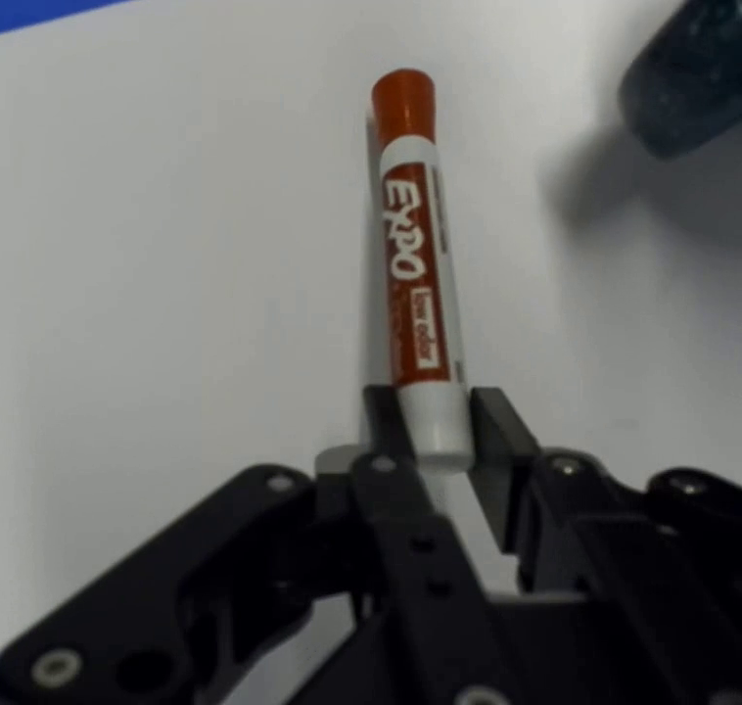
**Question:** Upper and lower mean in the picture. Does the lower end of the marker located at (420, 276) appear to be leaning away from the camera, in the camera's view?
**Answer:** No.

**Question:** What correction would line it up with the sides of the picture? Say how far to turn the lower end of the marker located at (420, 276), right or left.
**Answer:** Turn it left by 6°.

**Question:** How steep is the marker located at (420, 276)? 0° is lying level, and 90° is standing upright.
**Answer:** 22°.

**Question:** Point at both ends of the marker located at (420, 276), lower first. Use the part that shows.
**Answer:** (442, 472) and (398, 70)

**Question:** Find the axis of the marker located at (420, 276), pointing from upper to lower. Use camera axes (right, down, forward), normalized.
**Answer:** (0.07, 0.92, -0.39)

